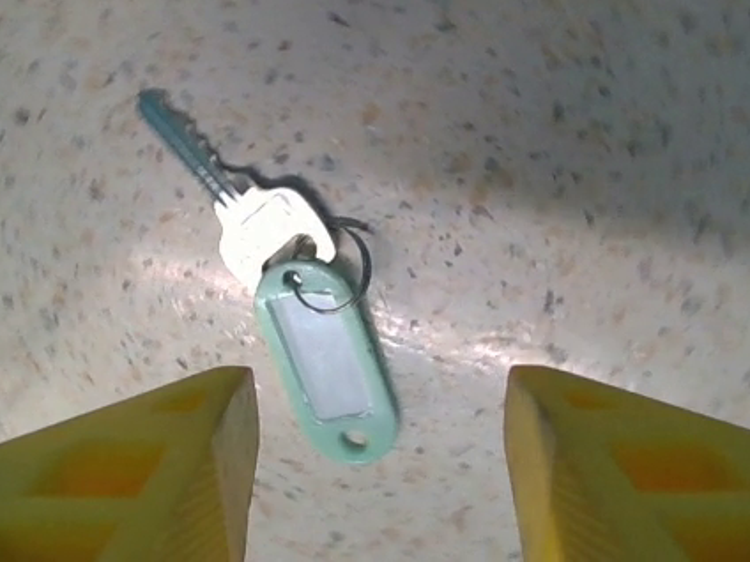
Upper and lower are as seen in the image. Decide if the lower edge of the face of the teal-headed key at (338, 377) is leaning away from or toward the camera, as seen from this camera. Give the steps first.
Normal (right, down, forward): (-0.21, 0.44, -0.87)
Result: away from the camera

